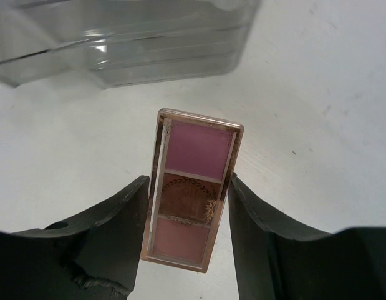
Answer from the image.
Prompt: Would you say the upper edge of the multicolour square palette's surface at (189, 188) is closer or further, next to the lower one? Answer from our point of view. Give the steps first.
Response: Normal (right, down, forward): [-0.07, 0.27, -0.96]
Result: Closer

